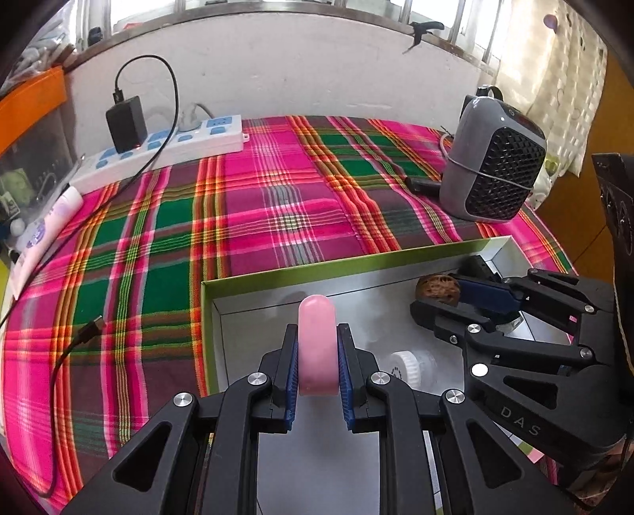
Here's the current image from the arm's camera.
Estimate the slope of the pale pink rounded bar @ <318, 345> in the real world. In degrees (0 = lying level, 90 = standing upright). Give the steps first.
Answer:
Ends: lower <318, 395>; upper <317, 295>
Axis, upper to lower (right, down, forward): [0.01, 0.89, -0.46]
Up: [0.10, -0.63, -0.77]
Result: 11 deg
